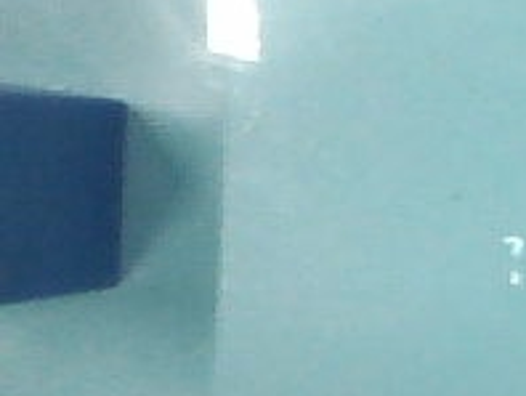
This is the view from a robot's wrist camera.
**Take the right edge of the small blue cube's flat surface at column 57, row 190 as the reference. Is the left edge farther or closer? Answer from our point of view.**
Closer

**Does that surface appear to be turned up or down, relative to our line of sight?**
Down

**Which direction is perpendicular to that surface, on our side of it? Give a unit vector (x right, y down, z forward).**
x=0.90, y=0.12, z=-0.42

